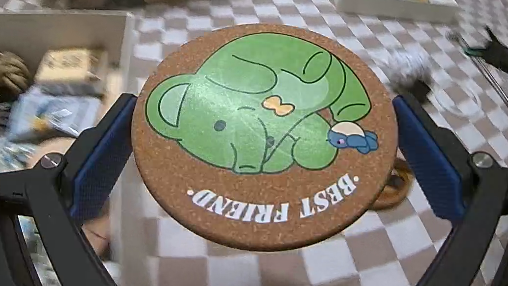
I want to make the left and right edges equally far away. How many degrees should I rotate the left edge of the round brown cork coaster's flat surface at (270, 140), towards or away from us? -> Turn it away from us by 3 degrees
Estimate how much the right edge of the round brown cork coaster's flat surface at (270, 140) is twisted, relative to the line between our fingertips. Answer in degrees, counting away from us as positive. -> 1
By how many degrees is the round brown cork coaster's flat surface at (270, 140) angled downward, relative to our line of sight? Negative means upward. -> -27
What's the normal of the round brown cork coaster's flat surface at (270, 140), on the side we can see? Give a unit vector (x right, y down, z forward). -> x=0.01, y=-0.44, z=-0.90
